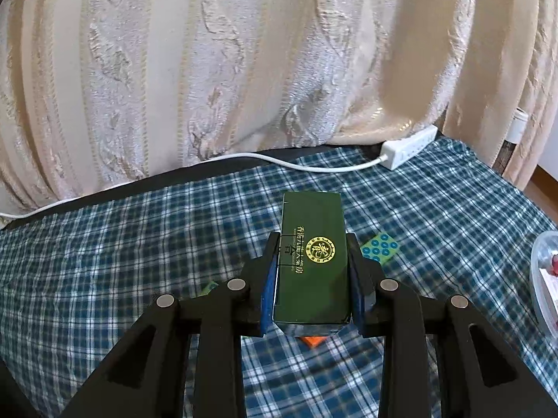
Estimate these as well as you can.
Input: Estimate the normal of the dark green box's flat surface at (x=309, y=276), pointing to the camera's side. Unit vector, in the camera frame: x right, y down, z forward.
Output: (-0.12, -0.57, -0.81)
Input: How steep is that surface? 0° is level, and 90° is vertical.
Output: 11 deg
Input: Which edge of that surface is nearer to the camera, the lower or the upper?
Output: The lower edge
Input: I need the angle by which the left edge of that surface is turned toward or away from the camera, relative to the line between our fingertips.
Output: Away from the camera by 2 deg
